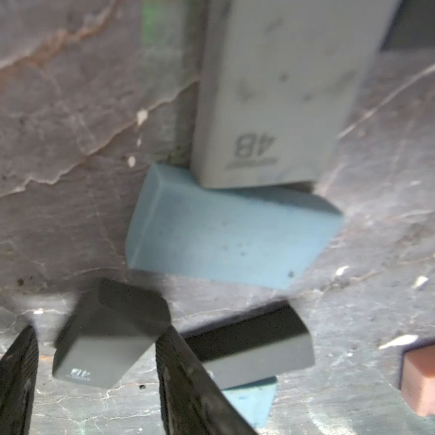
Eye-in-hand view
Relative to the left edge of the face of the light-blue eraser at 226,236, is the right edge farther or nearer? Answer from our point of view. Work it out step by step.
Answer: Normal (right, down, forward): [0.36, 0.60, -0.72]
Result: Farther.
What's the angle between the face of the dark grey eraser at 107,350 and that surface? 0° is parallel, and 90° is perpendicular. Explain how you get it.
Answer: Normal (right, down, forward): [0.32, 0.59, -0.74]
Other normal: [0.36, 0.60, -0.72]
Result: 2°.
